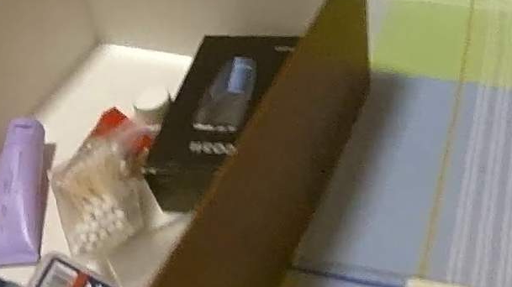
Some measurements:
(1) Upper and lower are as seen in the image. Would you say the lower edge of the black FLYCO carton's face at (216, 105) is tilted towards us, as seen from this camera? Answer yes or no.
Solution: Yes
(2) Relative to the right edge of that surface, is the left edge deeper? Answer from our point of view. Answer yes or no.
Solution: Yes
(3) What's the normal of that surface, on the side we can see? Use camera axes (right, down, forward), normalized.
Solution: (-0.17, -0.70, -0.69)
